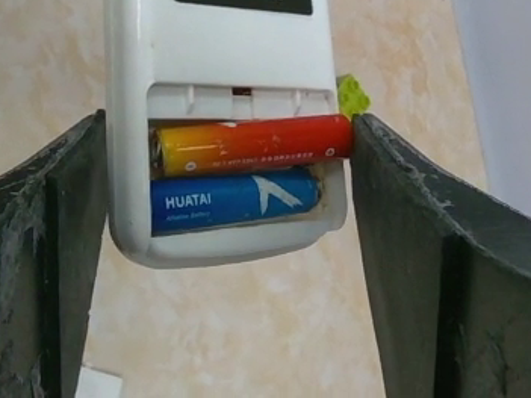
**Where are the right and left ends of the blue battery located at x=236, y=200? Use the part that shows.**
x=319, y=191 and x=151, y=208

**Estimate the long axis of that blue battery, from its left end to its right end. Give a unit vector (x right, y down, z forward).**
(0.85, -0.09, 0.52)

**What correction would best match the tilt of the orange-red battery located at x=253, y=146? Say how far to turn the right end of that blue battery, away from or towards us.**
Turn it towards us by 4 degrees.

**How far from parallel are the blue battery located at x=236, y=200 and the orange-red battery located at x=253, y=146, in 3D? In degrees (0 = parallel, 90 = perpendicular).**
5 degrees.

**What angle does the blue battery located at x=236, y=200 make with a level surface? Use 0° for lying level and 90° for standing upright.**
7 degrees.

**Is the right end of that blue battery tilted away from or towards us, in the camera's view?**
Away from us.

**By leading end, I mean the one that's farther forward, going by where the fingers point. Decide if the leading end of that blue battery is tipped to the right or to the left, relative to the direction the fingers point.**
To the right.

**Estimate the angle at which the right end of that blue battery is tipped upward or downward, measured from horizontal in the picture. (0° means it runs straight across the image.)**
Upward by 6 degrees.

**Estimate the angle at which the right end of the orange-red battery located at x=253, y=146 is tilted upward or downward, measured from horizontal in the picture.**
Upward by 6 degrees.

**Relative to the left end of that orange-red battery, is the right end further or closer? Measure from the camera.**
Further.

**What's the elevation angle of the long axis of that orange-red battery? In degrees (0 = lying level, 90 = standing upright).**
11 degrees.

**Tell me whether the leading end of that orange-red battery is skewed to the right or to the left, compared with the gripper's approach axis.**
To the right.

